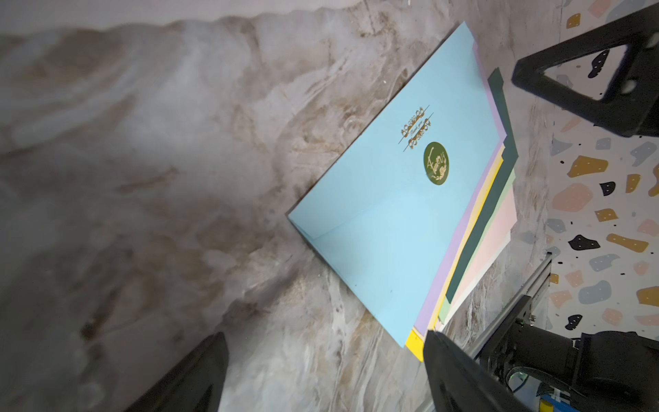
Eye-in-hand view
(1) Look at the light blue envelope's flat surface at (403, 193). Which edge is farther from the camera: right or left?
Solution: right
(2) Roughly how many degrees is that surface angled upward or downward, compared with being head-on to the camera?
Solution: 0 degrees
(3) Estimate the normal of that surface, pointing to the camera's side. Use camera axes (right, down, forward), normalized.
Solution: x=0.60, y=0.03, z=-0.80
